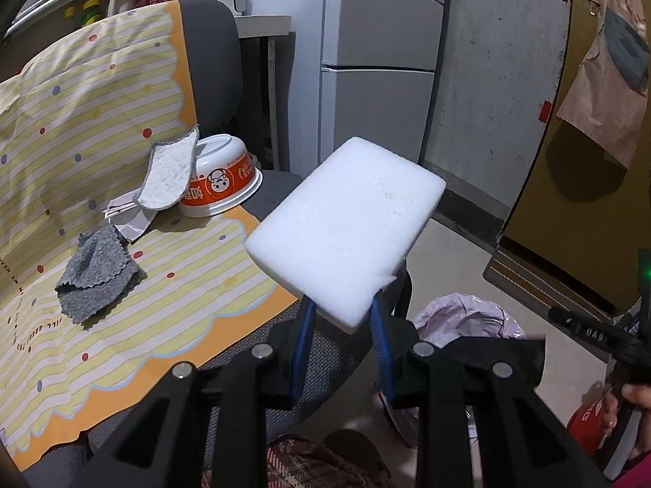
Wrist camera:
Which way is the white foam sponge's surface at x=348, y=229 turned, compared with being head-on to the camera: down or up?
Up
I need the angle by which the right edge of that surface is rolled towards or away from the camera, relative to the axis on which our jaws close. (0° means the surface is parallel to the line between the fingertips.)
Away by 1°
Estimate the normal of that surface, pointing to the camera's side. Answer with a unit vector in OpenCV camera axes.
x=-0.02, y=-0.46, z=-0.89
